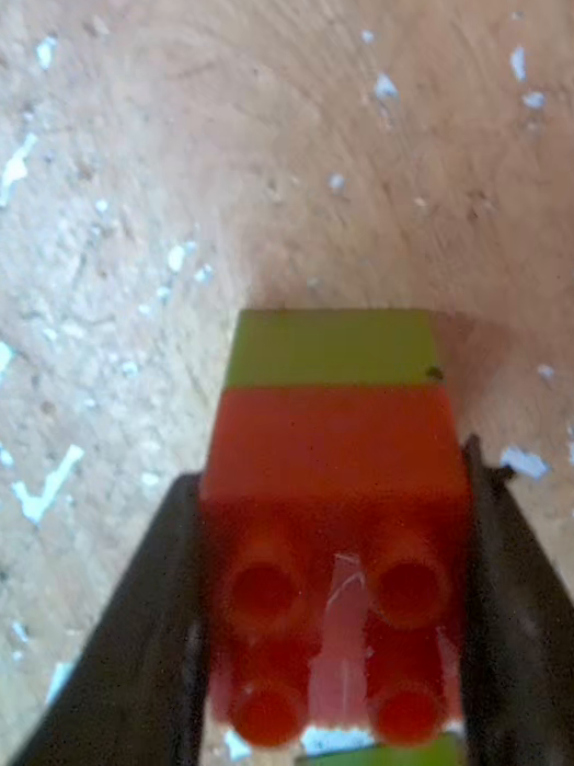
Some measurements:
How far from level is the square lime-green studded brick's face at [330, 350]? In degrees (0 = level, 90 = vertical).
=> 90 deg
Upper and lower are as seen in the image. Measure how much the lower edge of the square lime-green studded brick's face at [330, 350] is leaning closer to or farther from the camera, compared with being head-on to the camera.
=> closer to the camera by 58 deg
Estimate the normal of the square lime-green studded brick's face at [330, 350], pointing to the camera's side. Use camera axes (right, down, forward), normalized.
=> [-0.02, -0.83, -0.56]
